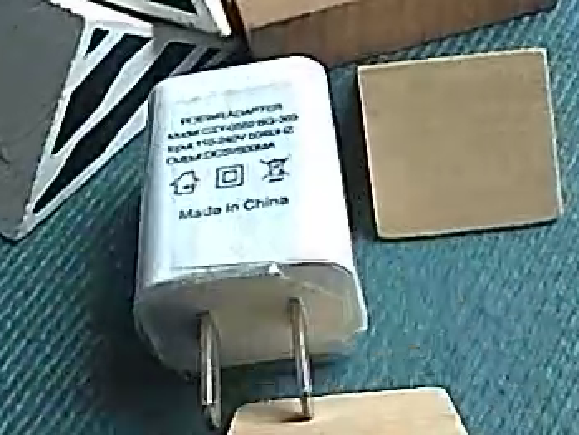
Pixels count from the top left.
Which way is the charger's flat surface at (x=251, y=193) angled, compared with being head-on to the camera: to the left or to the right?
To the left.
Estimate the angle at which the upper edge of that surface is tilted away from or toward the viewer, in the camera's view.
Away from the viewer by 42°.
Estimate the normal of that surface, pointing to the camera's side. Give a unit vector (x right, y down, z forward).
x=-0.13, y=-0.64, z=-0.76
